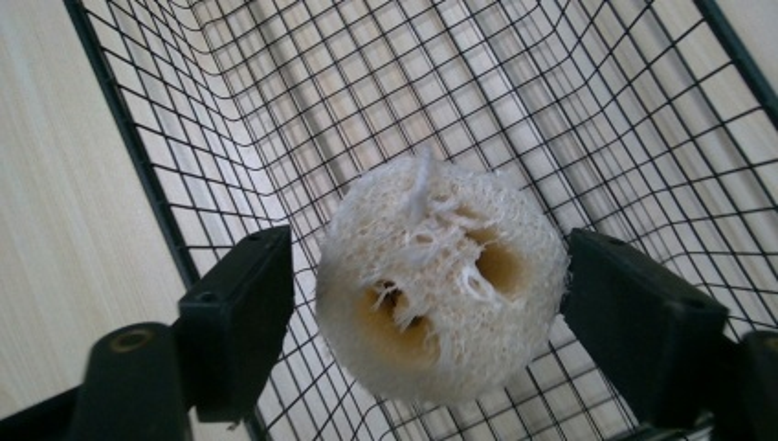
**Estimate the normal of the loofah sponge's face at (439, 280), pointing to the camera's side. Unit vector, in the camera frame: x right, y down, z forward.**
x=0.00, y=0.12, z=-0.99

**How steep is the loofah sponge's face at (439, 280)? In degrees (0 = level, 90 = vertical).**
13°

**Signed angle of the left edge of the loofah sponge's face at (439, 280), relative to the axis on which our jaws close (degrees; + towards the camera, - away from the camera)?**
0

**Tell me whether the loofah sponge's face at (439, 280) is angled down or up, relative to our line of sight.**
Down

